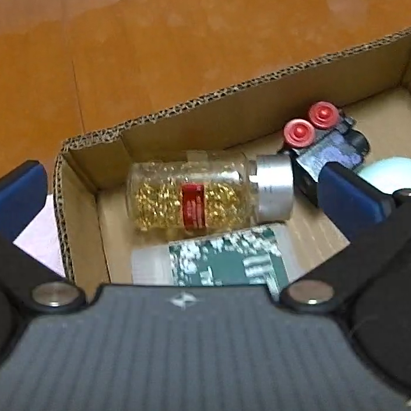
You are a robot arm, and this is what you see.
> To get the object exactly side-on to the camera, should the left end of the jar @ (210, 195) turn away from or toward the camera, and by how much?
0°
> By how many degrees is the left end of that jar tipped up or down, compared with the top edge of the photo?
4° down
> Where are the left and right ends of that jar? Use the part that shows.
(126, 199) and (293, 188)
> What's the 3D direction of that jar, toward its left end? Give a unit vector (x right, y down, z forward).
x=-1.00, y=0.06, z=0.01
